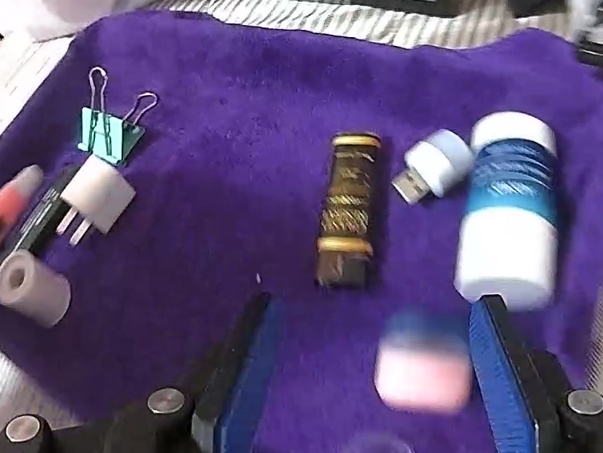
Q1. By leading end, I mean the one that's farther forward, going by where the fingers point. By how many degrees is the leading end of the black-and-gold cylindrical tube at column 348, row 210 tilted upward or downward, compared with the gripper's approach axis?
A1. Up by 41 degrees.

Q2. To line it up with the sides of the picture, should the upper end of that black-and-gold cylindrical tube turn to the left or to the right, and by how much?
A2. Turn it left by 7 degrees.

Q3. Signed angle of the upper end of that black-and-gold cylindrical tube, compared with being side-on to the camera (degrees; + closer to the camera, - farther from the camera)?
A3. -31

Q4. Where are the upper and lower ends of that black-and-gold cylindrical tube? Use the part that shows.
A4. column 358, row 132 and column 339, row 288

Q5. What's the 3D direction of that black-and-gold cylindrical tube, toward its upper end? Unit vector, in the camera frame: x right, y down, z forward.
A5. [0.15, -0.87, 0.47]

